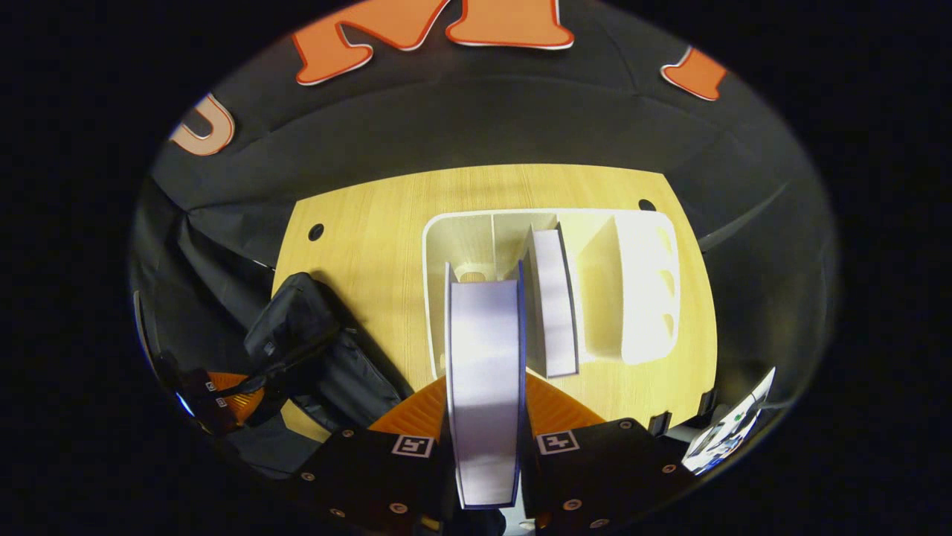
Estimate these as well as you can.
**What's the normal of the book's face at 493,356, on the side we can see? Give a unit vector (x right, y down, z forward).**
(-0.05, -0.30, -0.95)

